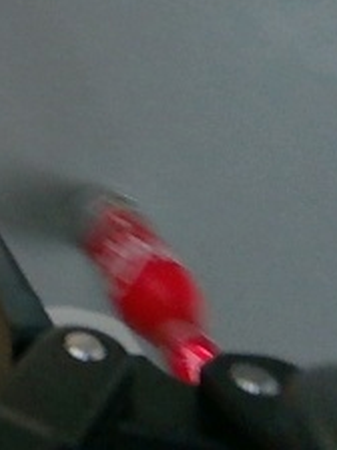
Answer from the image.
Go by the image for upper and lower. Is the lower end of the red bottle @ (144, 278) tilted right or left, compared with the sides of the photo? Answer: right
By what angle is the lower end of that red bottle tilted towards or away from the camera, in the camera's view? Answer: towards by 50 degrees
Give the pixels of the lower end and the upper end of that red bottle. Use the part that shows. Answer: (205, 378) and (91, 189)
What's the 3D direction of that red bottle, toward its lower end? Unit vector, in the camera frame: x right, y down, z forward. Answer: x=0.34, y=0.53, z=-0.78
